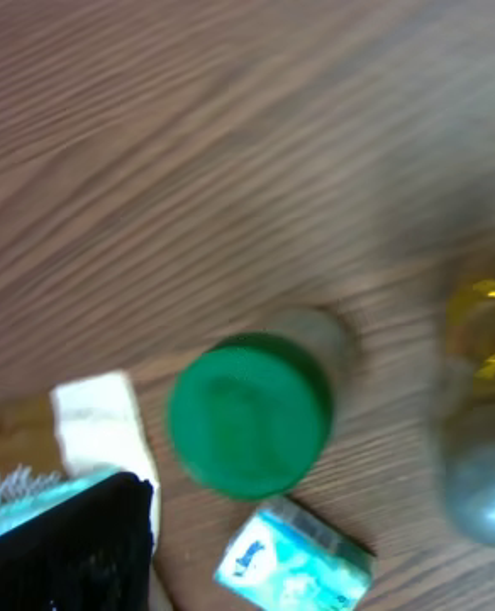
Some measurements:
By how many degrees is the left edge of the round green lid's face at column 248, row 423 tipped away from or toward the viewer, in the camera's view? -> Away from the viewer by 23°
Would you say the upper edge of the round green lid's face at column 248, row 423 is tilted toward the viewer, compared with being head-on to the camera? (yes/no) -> Yes
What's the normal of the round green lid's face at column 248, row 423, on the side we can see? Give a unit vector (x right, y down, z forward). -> x=-0.37, y=0.19, z=-0.91
